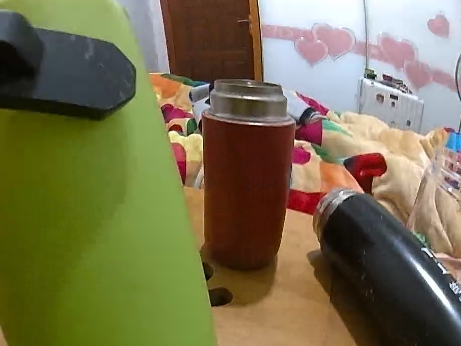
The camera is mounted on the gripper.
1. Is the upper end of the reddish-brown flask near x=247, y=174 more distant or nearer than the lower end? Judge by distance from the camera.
Nearer.
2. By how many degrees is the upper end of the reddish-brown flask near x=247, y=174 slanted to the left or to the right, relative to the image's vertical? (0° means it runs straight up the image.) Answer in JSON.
{"direction": "right", "degrees": 3}
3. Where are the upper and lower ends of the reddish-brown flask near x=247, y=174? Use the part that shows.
x=249, y=79 and x=238, y=270
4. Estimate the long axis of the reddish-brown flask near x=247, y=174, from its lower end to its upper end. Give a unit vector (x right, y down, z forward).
x=0.05, y=-0.93, z=-0.37
